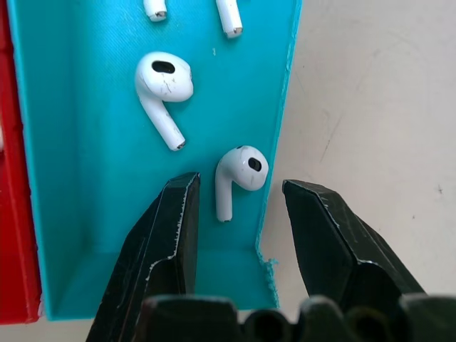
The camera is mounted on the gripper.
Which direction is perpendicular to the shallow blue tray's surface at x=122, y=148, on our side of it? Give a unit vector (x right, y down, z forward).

[0.18, 0.27, -0.95]

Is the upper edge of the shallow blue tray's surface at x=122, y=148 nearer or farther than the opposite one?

Nearer.

